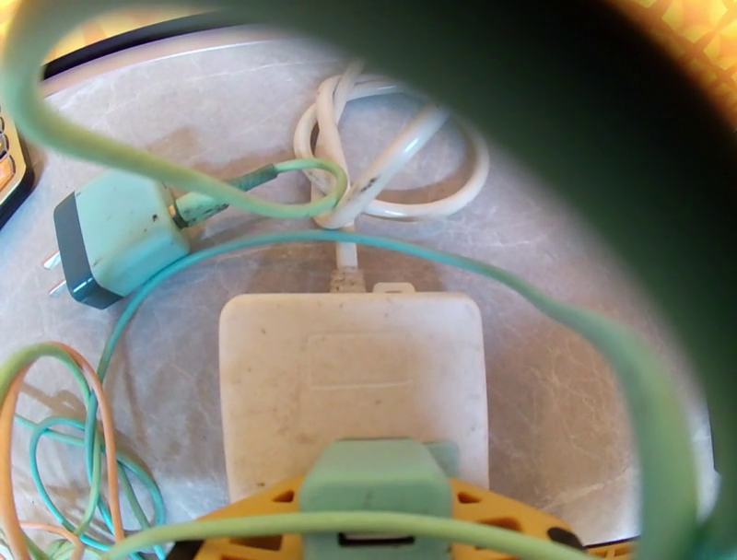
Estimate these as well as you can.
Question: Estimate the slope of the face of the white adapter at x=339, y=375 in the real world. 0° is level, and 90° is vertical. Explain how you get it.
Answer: Normal (right, down, forward): (0.16, -0.25, -0.95)
Up: (0.17, -0.24, -0.96)
Result: 1 deg

